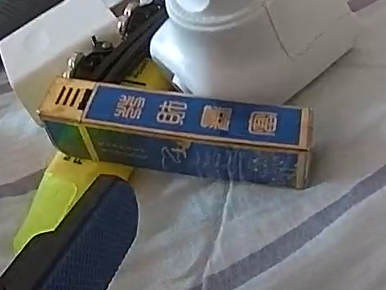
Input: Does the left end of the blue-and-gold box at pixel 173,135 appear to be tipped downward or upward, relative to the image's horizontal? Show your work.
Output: Ends: left 38,111; right 310,153
Result: upward
